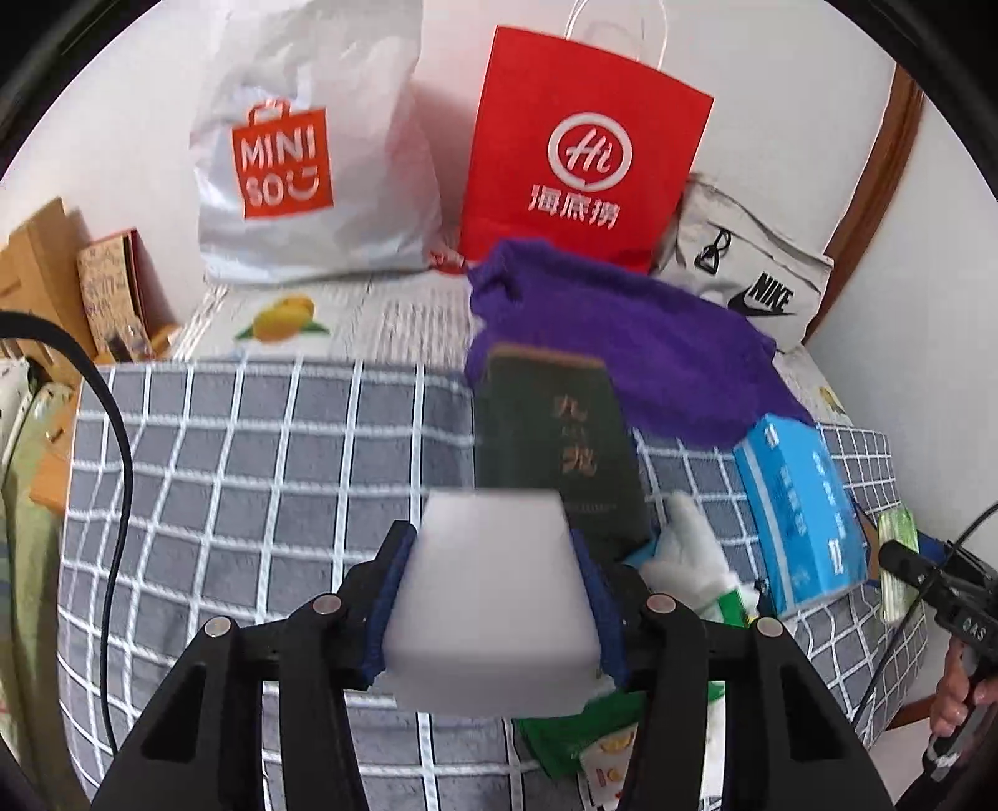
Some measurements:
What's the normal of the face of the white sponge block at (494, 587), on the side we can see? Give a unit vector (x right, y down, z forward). (0.04, -0.95, -0.30)
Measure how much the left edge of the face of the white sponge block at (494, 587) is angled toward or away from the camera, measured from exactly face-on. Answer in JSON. {"direction": "toward", "degrees": 3}
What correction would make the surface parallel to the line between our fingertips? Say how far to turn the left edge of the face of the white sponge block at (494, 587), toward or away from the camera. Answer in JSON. {"turn": "away", "degrees": 1}
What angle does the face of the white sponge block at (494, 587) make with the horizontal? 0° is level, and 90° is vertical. 32 degrees
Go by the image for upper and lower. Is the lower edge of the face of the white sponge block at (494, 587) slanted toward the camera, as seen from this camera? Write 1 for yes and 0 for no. 1
